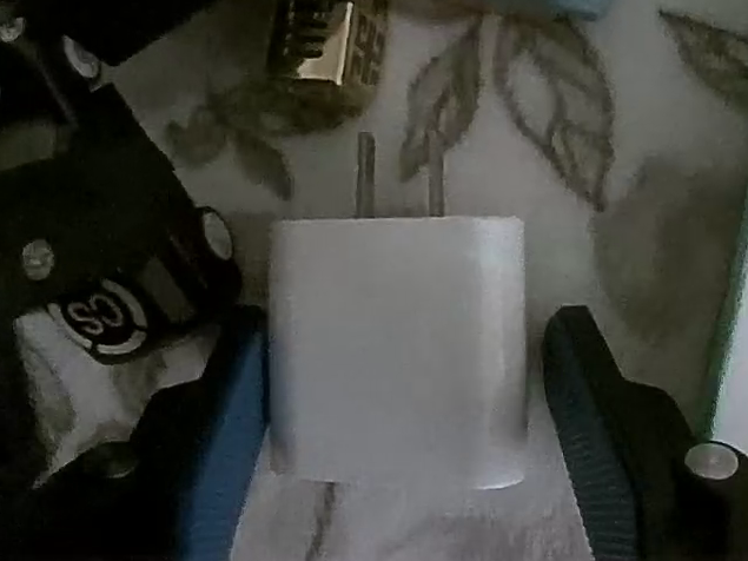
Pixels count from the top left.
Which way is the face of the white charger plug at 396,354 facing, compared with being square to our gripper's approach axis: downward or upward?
Up
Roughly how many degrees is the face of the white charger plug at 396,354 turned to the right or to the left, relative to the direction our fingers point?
9 deg left
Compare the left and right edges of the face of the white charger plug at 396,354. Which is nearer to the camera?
Right
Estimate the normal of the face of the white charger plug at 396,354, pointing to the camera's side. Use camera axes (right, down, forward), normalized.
(-0.19, -0.02, -0.98)
